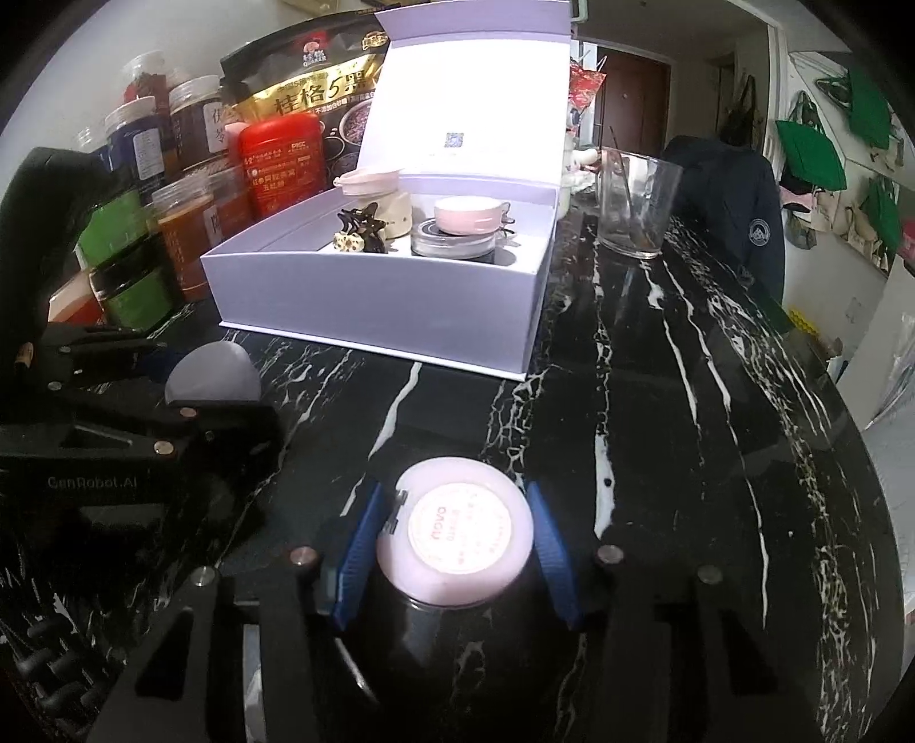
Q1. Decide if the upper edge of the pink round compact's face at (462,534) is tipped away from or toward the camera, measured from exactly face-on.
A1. Away.

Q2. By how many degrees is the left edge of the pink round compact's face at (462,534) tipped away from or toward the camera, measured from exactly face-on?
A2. 1 deg toward.

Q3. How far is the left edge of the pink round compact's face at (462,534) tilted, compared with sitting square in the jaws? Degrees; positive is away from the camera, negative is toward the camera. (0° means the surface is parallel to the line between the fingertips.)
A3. 0

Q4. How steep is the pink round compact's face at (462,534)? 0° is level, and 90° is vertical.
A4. 0 deg.

